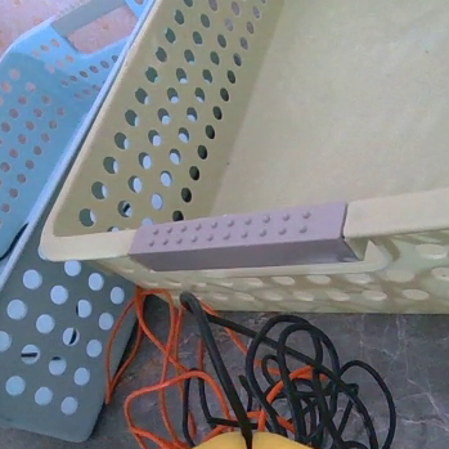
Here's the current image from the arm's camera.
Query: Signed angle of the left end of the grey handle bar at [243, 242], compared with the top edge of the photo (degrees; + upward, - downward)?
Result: -5
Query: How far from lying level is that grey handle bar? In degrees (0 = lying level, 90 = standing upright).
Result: 0°.
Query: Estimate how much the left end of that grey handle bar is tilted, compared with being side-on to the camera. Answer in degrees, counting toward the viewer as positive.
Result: -40
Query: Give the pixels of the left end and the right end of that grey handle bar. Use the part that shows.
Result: [129, 252] and [356, 233]
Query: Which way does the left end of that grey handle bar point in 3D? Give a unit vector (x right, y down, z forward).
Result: (-0.77, 0.09, 0.64)
